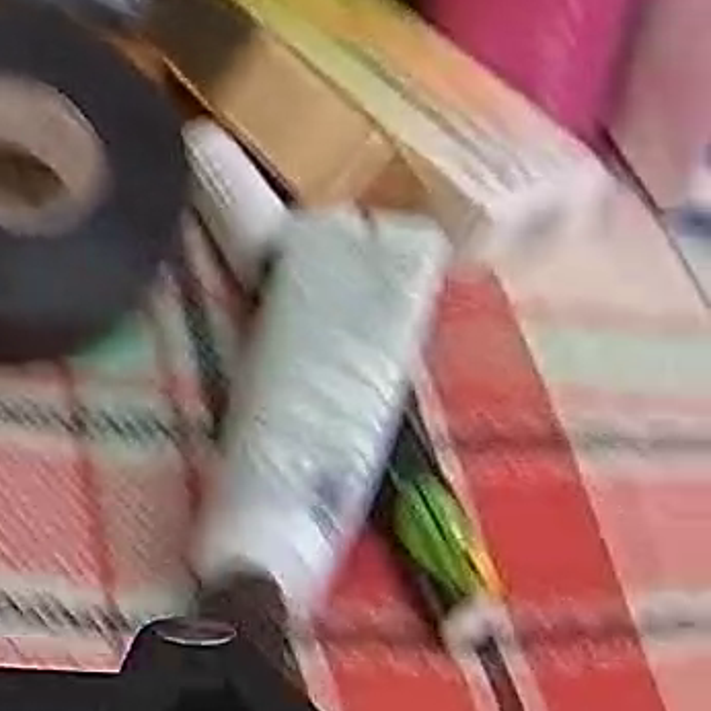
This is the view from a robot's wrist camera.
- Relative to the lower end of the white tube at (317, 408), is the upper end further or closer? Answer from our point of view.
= further
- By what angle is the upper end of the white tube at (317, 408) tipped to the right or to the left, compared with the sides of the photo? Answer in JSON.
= {"direction": "right", "degrees": 18}
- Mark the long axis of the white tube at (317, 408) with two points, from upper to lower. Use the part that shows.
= (375, 202) and (245, 609)
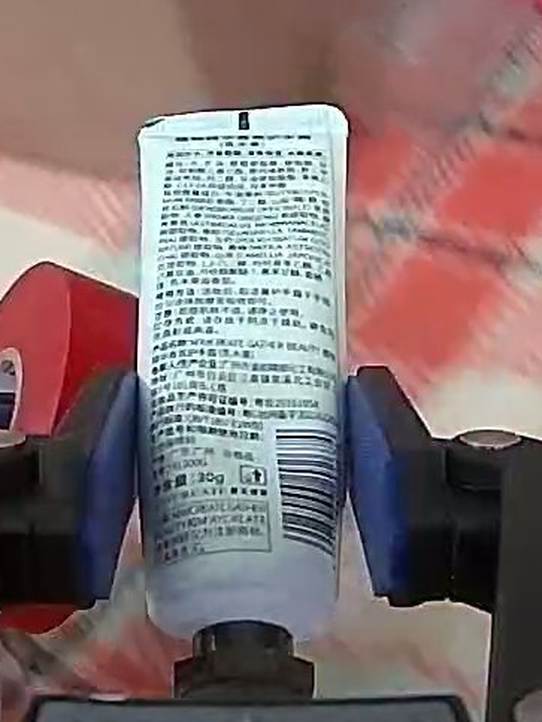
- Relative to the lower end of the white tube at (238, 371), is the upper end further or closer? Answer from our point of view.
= further
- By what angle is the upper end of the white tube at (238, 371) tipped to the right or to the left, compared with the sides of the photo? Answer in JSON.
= {"direction": "right", "degrees": 2}
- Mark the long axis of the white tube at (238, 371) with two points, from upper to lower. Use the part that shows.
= (247, 103) and (229, 638)
